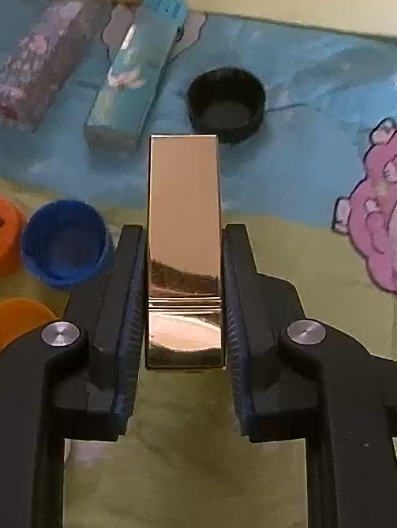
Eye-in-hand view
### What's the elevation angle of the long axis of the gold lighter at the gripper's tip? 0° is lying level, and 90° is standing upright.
0 degrees

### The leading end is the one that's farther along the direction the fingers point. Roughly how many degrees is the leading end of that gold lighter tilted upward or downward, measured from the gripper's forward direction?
38 degrees up

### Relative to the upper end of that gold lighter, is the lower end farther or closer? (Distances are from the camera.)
closer

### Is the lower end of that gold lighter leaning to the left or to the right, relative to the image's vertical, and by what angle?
2 degrees right

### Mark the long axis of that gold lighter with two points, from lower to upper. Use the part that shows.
column 188, row 370 and column 182, row 135

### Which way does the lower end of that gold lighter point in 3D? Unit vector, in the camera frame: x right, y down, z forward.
x=0.04, y=0.94, z=-0.33

